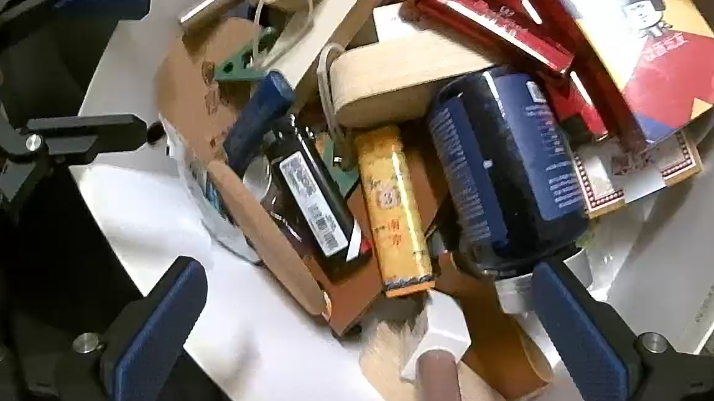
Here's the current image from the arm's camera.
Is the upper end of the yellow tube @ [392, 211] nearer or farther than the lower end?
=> farther
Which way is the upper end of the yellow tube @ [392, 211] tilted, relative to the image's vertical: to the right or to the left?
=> left
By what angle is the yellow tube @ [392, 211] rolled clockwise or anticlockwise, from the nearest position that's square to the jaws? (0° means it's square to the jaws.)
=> 13 degrees anticlockwise
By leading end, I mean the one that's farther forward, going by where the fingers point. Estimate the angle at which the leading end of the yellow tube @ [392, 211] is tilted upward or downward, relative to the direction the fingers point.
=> 52 degrees up
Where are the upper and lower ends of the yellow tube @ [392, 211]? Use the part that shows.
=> [375, 129] and [409, 294]
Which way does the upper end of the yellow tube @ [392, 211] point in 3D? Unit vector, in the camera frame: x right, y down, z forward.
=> (-0.17, -0.95, 0.27)
